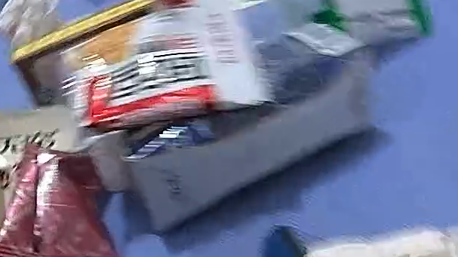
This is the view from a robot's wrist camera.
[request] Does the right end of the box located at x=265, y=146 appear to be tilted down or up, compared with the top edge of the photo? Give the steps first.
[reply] Ends: right x=385, y=81; left x=142, y=206
Result: Up
